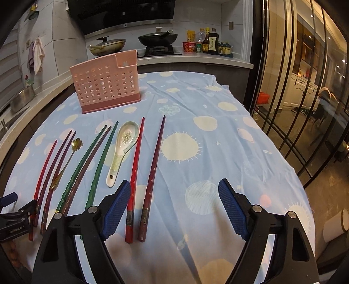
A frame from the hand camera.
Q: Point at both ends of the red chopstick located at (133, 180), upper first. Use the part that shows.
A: (143, 117) and (129, 243)
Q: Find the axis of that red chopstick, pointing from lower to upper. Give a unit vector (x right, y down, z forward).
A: [-0.08, -0.66, 0.74]
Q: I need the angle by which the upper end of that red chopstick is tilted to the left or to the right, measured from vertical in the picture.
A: Right by 7°.
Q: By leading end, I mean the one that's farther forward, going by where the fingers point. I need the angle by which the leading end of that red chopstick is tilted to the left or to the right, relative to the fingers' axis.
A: Left by 5°.
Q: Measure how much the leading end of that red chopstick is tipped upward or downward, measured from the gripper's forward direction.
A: Up by 29°.
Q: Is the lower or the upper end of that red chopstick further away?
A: Upper.
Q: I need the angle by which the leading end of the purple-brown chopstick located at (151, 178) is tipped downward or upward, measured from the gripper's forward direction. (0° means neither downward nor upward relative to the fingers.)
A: Up by 29°.
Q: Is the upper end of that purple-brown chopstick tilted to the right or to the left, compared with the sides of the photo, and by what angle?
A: Right by 11°.
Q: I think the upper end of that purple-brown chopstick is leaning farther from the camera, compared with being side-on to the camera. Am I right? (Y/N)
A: Y
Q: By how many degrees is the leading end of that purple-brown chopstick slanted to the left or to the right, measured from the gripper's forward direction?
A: Right by 4°.
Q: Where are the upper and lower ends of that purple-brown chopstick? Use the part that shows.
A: (165, 115) and (141, 241)
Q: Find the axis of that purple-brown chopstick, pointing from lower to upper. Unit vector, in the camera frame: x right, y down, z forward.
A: [0.06, -0.67, 0.74]
